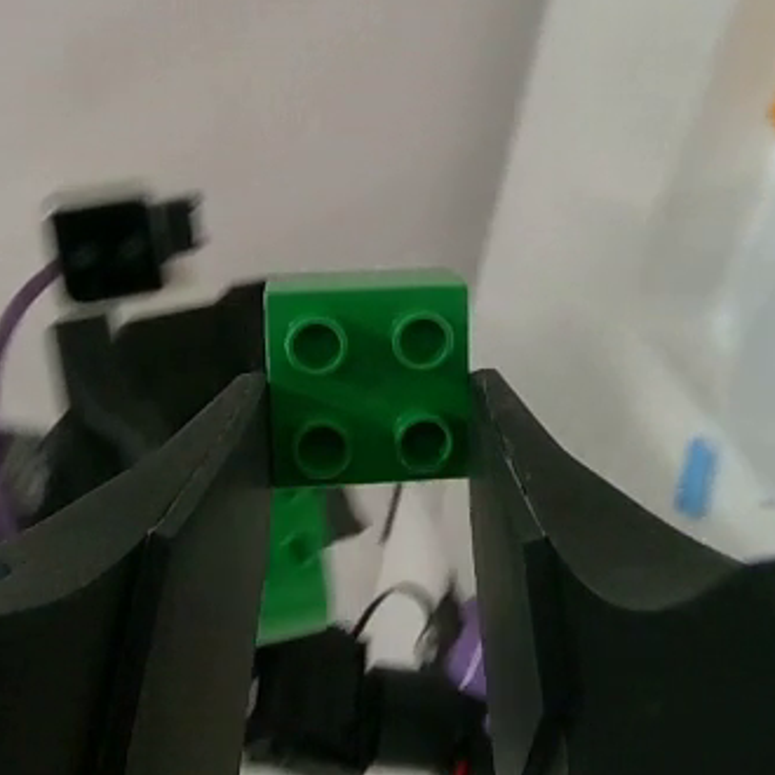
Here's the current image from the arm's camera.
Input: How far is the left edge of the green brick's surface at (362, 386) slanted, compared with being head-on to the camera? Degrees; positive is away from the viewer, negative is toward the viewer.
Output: -1
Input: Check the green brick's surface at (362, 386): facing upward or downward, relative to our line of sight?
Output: Downward
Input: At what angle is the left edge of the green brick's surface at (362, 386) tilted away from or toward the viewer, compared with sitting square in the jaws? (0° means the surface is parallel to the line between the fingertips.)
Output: Toward the viewer by 4°
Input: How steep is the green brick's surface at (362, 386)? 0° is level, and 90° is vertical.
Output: 84°
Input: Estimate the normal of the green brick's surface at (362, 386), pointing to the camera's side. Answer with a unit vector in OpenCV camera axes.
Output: [0.04, 0.18, -0.98]
